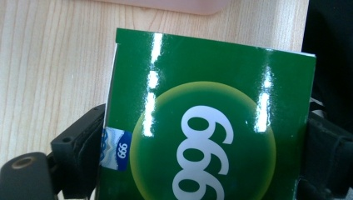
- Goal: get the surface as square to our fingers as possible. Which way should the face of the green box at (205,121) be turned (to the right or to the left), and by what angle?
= Turn it 1 deg right
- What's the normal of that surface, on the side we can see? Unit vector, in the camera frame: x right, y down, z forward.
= x=-0.02, y=0.05, z=-1.00
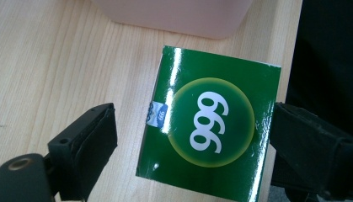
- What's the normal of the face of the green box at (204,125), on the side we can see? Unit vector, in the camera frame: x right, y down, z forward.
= x=-0.06, y=-0.09, z=-0.99
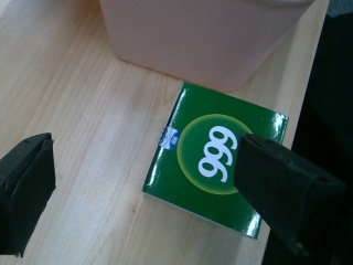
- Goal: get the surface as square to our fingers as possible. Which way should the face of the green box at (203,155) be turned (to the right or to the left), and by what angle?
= Turn it 5 deg right
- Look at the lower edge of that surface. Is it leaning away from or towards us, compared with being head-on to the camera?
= Towards
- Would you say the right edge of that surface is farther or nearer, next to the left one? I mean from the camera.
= Farther
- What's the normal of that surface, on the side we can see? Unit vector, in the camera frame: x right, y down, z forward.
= x=0.15, y=-0.29, z=-0.95
